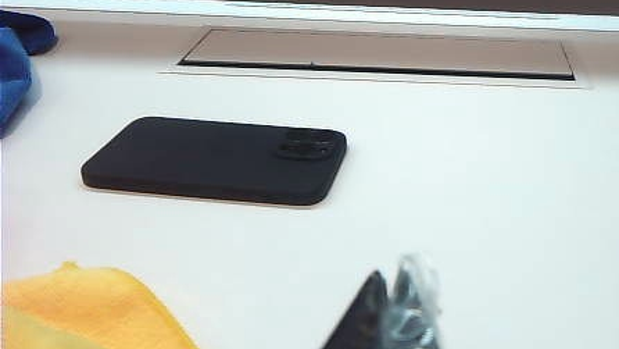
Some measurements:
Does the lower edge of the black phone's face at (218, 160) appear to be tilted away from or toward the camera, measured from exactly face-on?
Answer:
Toward the camera.
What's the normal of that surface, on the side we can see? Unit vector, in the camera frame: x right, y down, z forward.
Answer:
x=-0.06, y=-0.82, z=-0.57
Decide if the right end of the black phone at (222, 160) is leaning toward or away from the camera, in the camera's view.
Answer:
Toward the camera.
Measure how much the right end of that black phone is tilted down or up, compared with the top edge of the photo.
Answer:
Down by 3°.
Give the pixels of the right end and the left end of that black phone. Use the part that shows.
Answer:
(344, 168) and (84, 152)
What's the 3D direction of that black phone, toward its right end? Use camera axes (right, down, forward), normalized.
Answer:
x=0.97, y=0.08, z=-0.24
